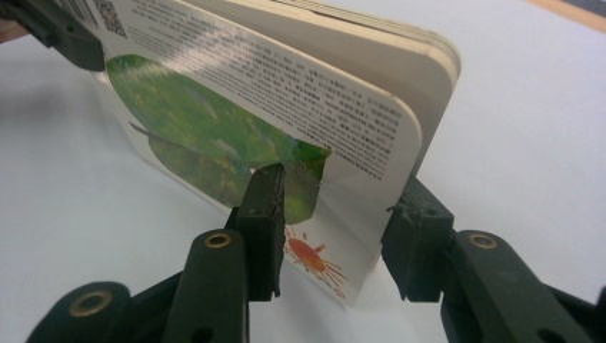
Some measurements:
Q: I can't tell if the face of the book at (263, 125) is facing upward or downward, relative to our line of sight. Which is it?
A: downward
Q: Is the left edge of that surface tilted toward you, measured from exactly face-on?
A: no
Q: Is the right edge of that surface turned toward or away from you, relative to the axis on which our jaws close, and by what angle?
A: toward me by 36 degrees
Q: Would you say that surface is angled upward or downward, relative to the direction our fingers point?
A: downward
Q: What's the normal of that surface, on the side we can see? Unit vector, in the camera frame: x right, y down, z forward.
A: x=-0.59, y=0.56, z=-0.59
